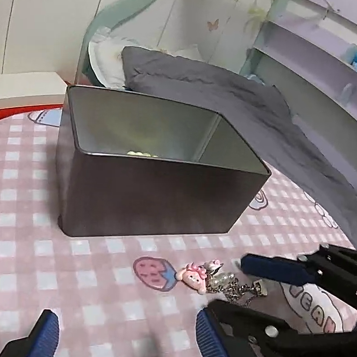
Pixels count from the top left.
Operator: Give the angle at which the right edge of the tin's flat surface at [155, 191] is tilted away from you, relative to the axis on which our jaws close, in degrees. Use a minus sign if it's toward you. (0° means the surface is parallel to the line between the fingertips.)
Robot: 13
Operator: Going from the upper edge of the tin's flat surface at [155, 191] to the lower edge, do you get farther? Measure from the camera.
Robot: Yes
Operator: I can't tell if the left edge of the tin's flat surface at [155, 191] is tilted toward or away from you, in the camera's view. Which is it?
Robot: Toward
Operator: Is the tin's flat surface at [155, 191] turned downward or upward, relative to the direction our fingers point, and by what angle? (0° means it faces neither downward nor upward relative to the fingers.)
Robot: Down by 40°
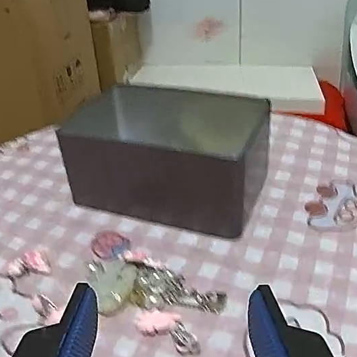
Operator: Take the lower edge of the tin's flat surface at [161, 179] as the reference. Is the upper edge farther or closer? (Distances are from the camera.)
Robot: Closer
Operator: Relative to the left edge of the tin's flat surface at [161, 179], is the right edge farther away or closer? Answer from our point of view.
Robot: Closer
